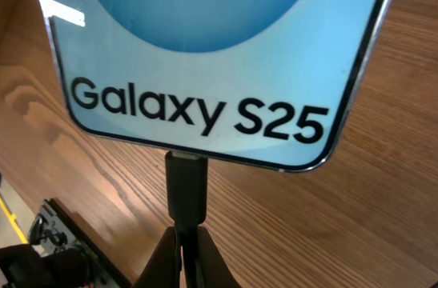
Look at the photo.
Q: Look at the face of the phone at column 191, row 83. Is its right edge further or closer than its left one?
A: Closer.
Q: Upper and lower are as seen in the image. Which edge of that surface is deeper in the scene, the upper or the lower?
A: The lower edge.
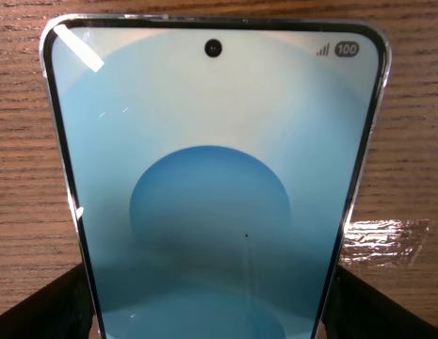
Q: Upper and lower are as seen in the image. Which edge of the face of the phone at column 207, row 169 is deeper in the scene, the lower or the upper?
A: The lower edge.
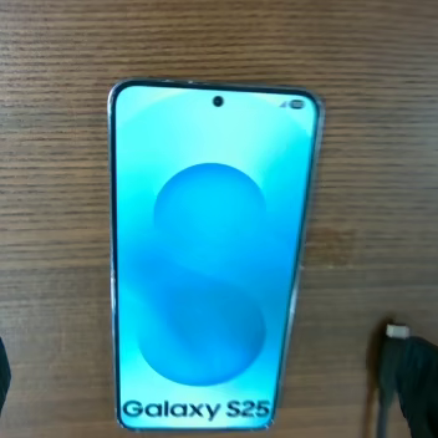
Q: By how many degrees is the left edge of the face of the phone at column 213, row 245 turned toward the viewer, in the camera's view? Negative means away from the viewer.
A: 6
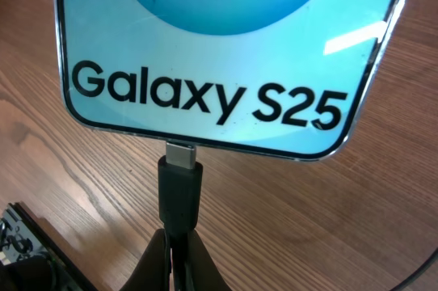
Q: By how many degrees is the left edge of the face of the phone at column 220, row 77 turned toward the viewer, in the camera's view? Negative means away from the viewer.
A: -1
